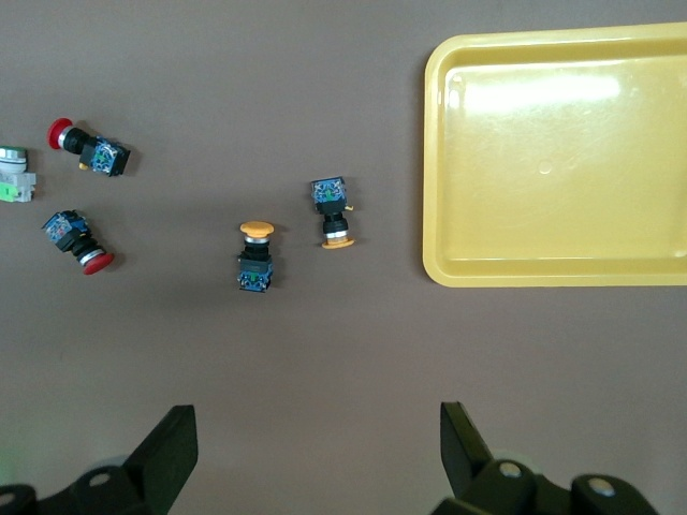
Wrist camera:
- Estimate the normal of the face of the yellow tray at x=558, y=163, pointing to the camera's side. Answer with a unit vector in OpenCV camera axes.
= [-0.08, 0.27, -0.96]
